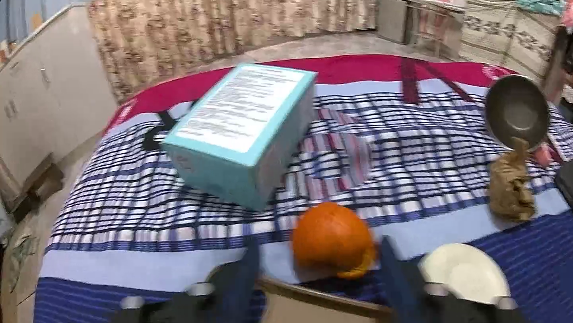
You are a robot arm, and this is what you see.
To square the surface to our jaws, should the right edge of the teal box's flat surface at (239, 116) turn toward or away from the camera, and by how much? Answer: Turn it 2° toward the camera.
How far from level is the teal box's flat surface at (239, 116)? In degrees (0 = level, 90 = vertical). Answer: 3°.
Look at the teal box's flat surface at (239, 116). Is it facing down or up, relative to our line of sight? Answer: Up.
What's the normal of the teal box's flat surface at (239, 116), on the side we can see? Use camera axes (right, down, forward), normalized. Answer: (-0.05, -0.66, -0.75)
